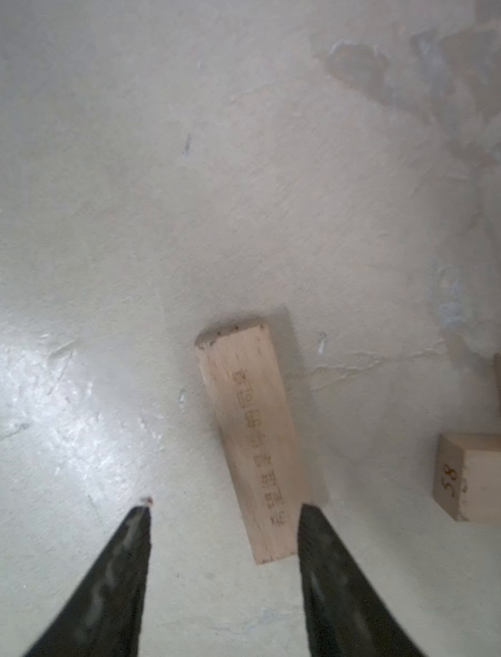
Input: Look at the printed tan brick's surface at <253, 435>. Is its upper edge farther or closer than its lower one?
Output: closer
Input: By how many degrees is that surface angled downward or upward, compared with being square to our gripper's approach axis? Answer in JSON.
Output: {"direction": "up", "degrees": 19}
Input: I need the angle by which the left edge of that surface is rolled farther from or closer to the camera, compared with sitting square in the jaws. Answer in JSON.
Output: {"direction": "closer", "degrees": 1}
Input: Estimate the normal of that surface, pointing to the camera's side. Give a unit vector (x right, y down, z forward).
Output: x=0.09, y=0.14, z=-0.99
